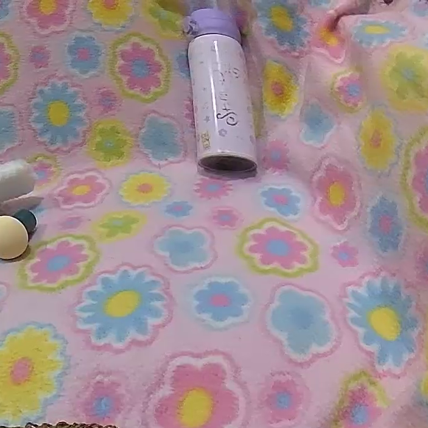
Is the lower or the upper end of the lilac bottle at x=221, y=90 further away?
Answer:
upper
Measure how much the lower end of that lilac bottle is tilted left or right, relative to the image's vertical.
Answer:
right by 7°
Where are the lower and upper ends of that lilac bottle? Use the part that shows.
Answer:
x=227, y=175 and x=208, y=7
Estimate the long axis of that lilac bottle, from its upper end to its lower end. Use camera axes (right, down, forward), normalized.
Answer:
(-0.03, 0.97, -0.22)
